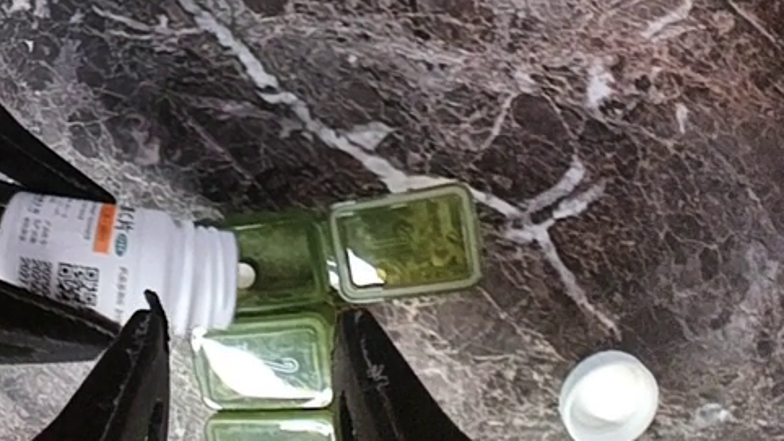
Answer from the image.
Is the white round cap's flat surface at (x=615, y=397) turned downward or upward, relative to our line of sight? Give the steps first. Normal (right, down, forward): [-0.15, 0.09, -0.98]
Result: Downward.
